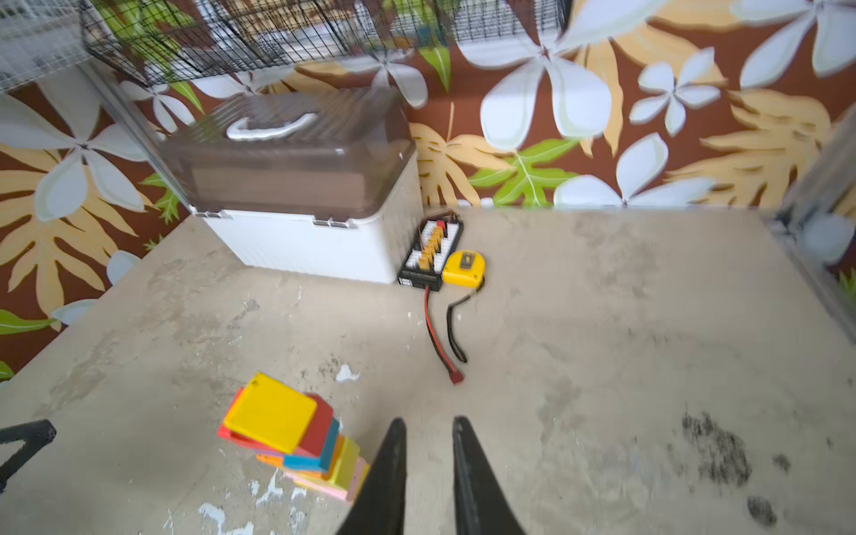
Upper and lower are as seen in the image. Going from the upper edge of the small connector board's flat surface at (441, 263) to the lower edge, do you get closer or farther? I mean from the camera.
Closer
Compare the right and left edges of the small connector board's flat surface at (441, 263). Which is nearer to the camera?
Right
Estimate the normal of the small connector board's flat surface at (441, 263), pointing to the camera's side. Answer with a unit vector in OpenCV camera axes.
[-0.15, -0.68, -0.72]
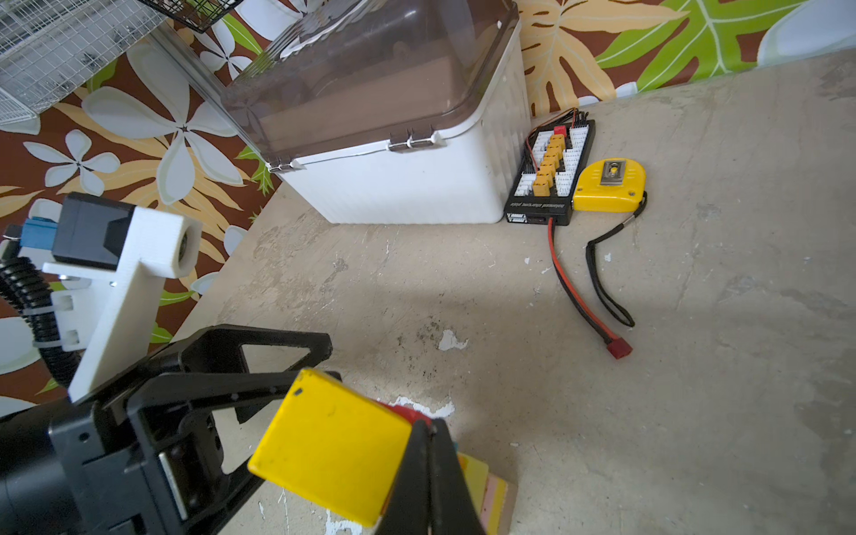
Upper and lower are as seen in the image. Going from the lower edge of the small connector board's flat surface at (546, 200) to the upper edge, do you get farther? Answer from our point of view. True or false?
True
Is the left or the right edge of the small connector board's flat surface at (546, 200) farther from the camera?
Left
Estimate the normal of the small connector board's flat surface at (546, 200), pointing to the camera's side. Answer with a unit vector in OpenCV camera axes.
[-0.43, -0.56, -0.71]
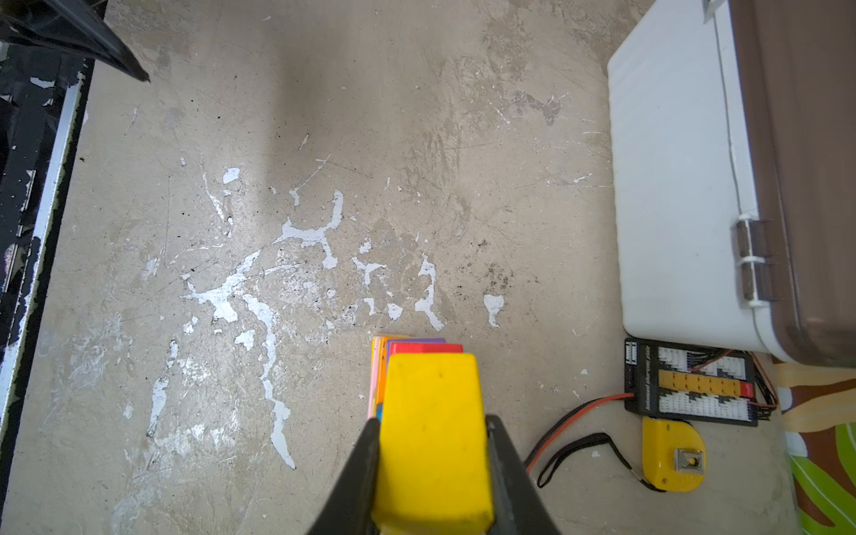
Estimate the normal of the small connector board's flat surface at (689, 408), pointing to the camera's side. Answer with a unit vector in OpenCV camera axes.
[0.17, -0.15, -0.98]
